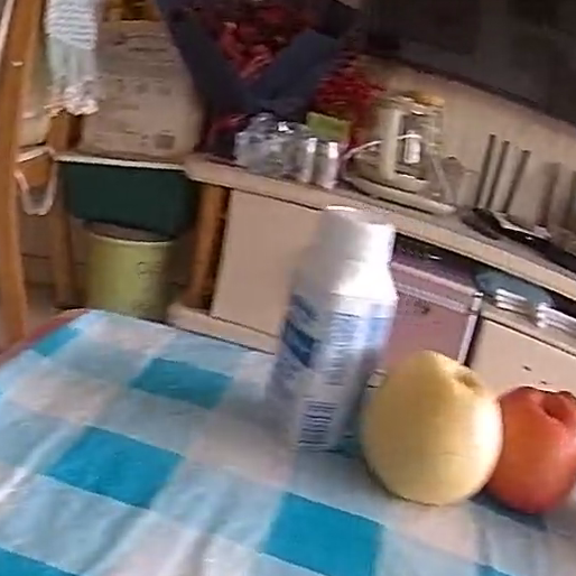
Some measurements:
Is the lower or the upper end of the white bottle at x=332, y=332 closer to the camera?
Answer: upper
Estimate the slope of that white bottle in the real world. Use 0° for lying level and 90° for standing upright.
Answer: 85°
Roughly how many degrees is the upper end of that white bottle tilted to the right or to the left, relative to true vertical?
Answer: left by 2°
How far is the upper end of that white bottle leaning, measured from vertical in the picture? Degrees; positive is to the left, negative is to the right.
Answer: -12
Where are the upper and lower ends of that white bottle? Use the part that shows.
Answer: x=354, y=210 and x=303, y=454
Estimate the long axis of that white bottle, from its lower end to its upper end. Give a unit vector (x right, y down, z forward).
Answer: x=0.20, y=-0.96, z=-0.20
